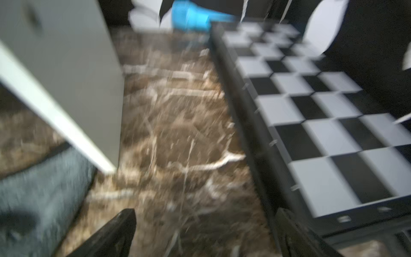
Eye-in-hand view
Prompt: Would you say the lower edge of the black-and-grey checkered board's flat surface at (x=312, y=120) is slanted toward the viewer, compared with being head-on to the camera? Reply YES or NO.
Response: YES

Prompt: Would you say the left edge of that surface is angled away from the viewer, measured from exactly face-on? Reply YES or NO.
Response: NO

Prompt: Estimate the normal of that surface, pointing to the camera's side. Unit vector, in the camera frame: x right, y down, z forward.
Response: [0.11, -0.60, -0.80]

